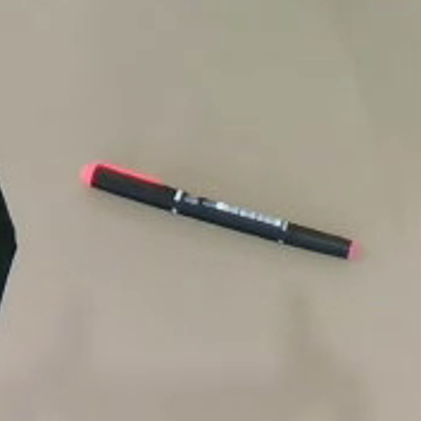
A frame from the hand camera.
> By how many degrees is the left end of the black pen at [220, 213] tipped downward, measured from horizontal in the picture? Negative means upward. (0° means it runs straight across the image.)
-16
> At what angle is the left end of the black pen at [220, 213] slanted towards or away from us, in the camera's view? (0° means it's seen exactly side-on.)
away by 6°
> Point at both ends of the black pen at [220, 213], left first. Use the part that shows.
[84, 170] and [359, 252]
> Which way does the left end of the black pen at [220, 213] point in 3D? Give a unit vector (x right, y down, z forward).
x=-0.95, y=-0.29, z=0.11
